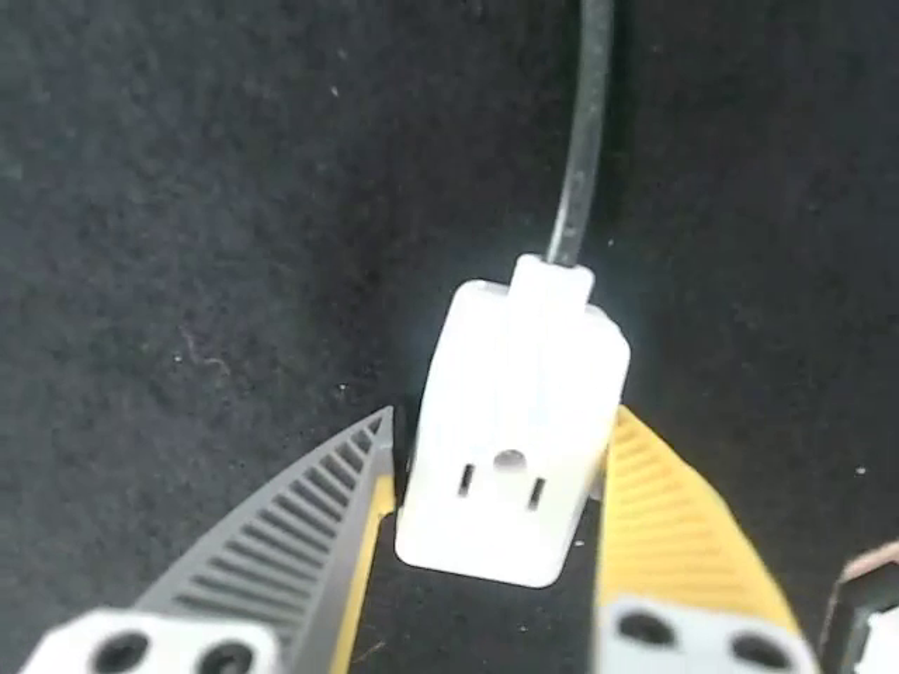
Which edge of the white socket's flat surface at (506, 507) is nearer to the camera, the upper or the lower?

upper

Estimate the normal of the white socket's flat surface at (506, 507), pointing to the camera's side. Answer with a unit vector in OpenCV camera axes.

(-0.03, 0.28, -0.96)

